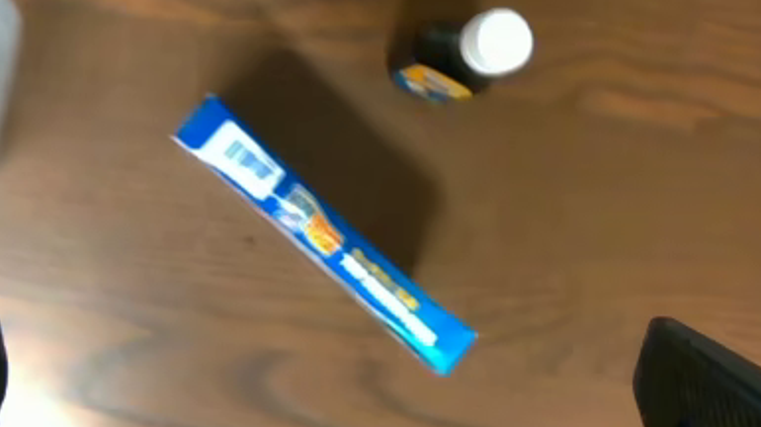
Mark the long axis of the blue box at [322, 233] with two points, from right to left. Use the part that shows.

[459, 358] and [192, 114]

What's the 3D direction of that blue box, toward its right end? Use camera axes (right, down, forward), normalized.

(0.71, 0.66, 0.26)

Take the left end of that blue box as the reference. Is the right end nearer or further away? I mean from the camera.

further away

